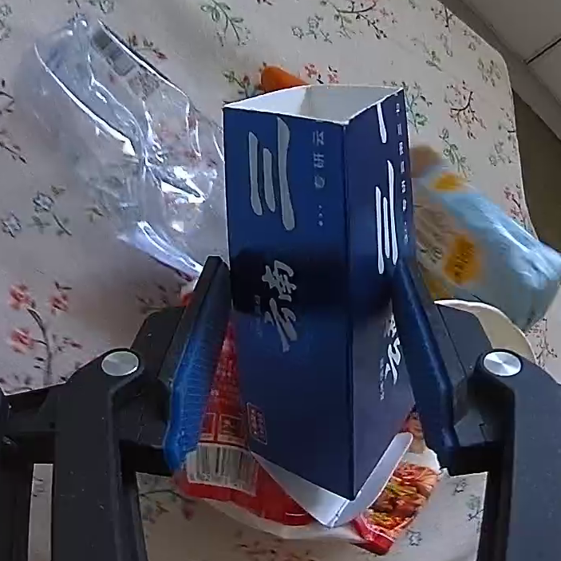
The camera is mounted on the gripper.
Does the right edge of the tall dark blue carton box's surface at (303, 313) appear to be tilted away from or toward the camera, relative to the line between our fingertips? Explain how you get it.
Normal (right, down, forward): [-0.51, 0.37, -0.78]
Line between the fingertips: [1.00, 0.01, -0.05]
Result: toward the camera

